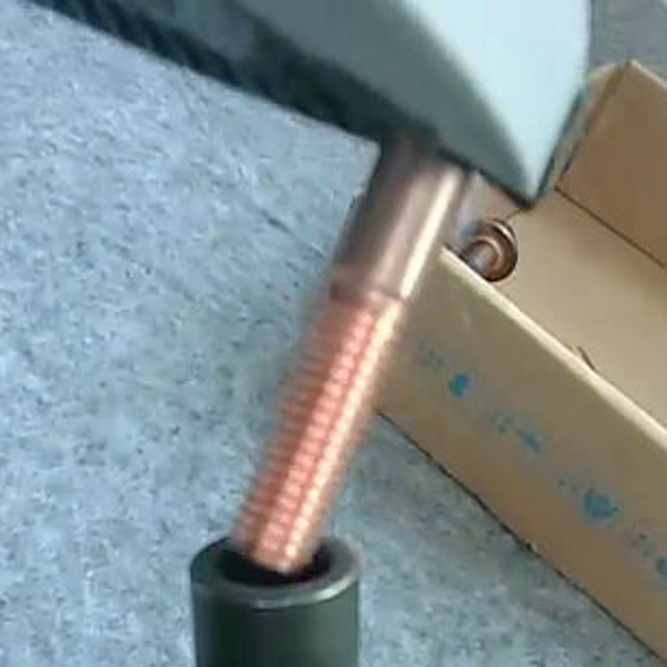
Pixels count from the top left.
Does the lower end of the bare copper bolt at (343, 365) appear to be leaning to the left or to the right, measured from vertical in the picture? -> left
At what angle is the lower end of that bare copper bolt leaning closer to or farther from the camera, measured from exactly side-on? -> 2 degrees closer
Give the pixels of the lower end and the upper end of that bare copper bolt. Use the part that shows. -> (262, 567) and (430, 147)
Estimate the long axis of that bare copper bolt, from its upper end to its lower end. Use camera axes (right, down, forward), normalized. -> (-0.37, 0.92, -0.07)
